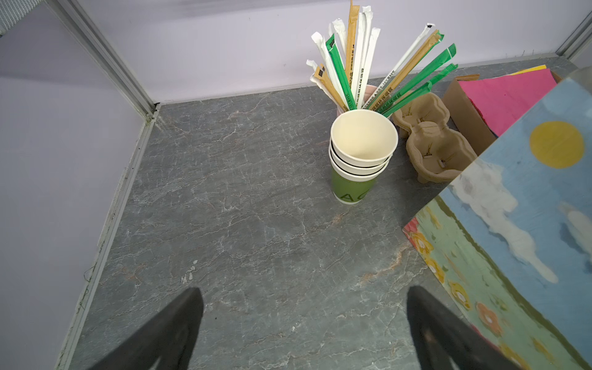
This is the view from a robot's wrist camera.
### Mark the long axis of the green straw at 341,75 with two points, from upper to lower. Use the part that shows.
328,37 and 353,109

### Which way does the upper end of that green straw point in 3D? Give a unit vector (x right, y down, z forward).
[-0.48, -0.46, -0.75]

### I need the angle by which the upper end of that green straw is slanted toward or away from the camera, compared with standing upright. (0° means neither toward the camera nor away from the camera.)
4° toward the camera

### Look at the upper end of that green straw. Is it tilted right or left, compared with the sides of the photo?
left

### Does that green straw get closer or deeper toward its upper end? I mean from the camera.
closer

